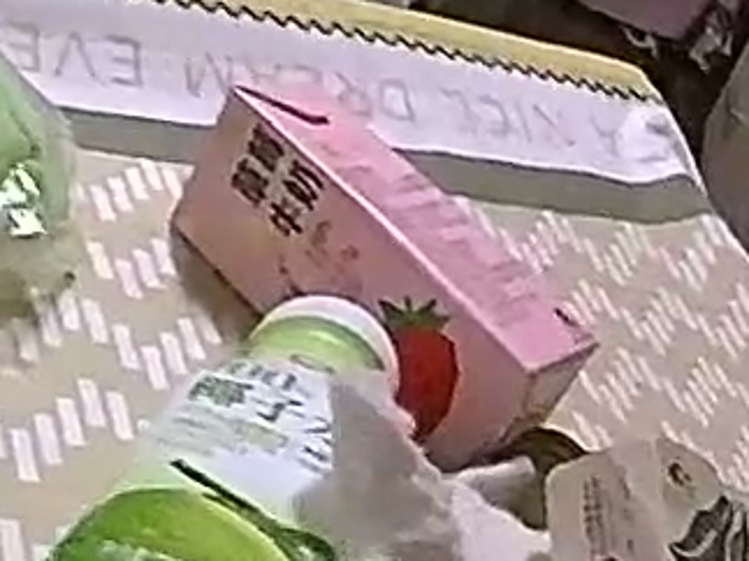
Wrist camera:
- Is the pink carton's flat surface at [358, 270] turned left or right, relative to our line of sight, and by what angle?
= 37° left
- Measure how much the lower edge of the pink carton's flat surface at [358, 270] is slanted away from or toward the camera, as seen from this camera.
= 8° away
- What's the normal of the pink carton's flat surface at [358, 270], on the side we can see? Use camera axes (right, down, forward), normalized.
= (-0.58, 0.11, -0.81)
